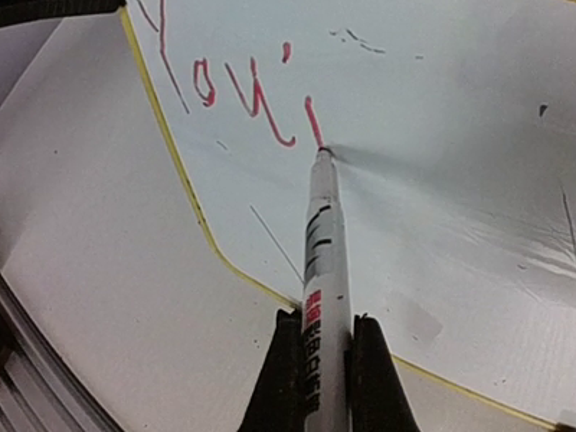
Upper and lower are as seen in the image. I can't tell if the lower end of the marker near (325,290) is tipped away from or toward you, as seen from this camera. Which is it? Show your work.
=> Ends: lower (326,431); upper (324,149)
Axis, upper to lower (right, down, forward): (-0.06, 0.62, -0.79)
Result: toward
